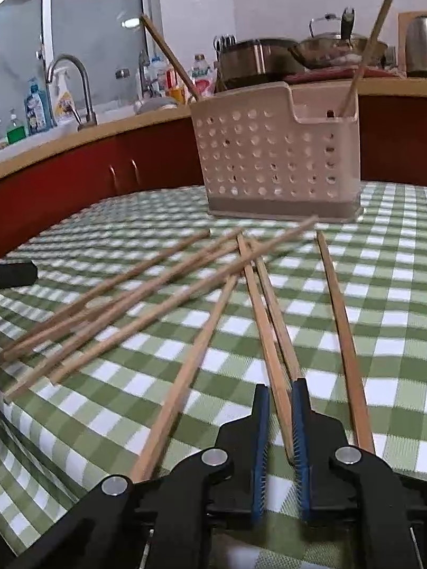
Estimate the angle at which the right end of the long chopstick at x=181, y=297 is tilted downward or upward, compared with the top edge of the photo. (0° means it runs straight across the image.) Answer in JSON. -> {"direction": "up", "degrees": 31}
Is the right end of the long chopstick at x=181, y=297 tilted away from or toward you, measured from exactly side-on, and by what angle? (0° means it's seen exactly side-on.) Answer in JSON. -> {"direction": "away", "degrees": 26}
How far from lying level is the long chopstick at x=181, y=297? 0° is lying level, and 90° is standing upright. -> 1°
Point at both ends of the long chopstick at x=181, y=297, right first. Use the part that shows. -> x=318, y=220 and x=52, y=382
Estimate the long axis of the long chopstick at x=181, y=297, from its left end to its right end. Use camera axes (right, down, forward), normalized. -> x=0.77, y=-0.46, z=0.45
